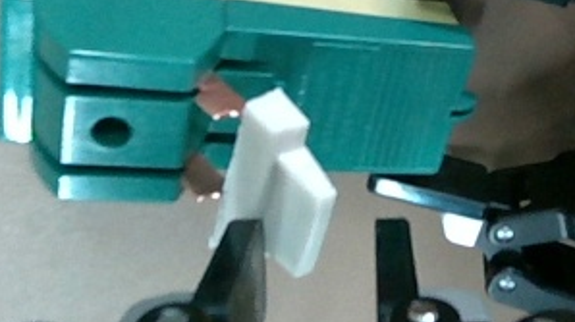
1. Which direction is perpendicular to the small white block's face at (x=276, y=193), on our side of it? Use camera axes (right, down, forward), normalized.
x=-0.68, y=0.33, z=-0.65
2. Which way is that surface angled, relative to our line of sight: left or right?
Left
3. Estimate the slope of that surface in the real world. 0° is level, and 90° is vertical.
50 deg
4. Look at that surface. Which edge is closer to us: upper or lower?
The upper edge
